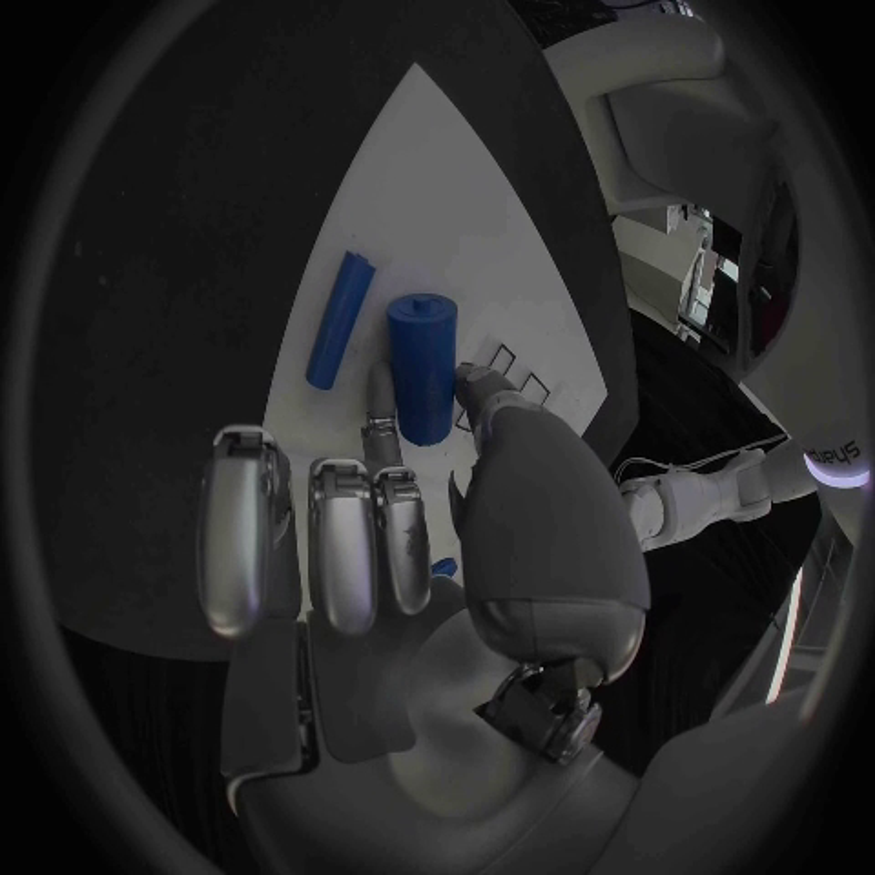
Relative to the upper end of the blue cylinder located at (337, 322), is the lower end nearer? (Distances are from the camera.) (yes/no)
no
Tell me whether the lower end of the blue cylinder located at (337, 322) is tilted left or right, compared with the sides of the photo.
left
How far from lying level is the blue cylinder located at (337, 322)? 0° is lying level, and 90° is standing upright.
1°
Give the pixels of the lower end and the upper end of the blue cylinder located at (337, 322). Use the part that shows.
(317, 388) and (361, 256)
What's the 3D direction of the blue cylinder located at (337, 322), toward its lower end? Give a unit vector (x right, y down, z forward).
(-0.49, 0.79, 0.36)
